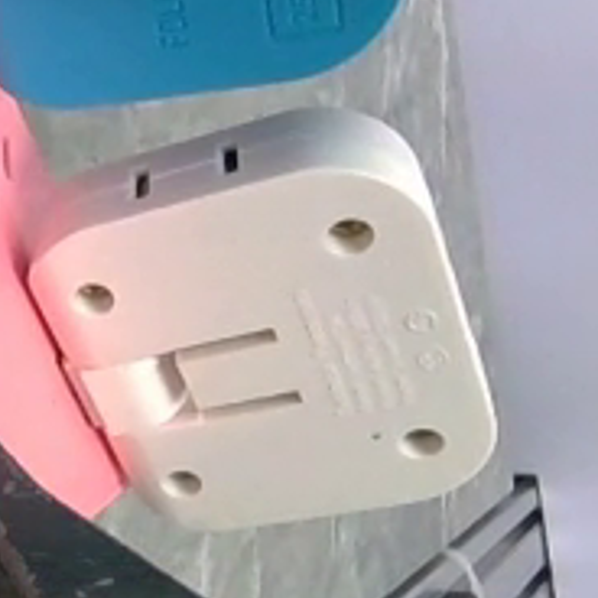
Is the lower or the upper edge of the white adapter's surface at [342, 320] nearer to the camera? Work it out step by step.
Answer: Normal (right, down, forward): x=0.00, y=0.62, z=-0.78
Result: The upper edge.
